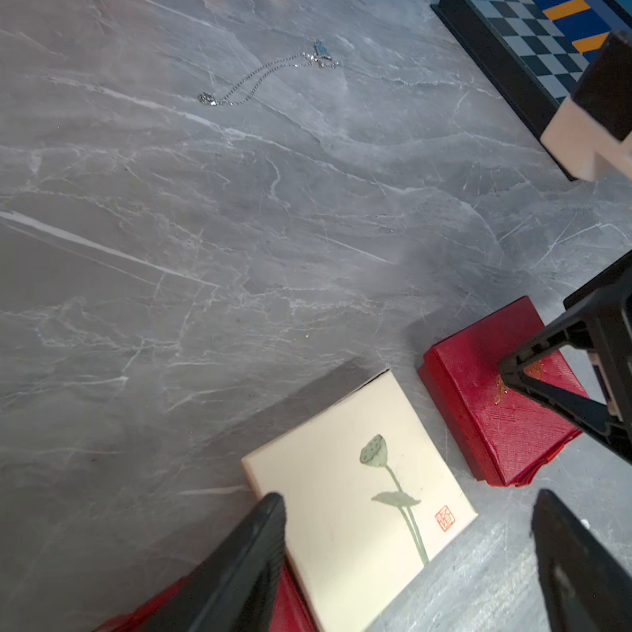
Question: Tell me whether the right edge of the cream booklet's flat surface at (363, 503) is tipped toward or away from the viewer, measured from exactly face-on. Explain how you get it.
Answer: Normal (right, down, forward): (0.11, -0.44, -0.89)
Result: away

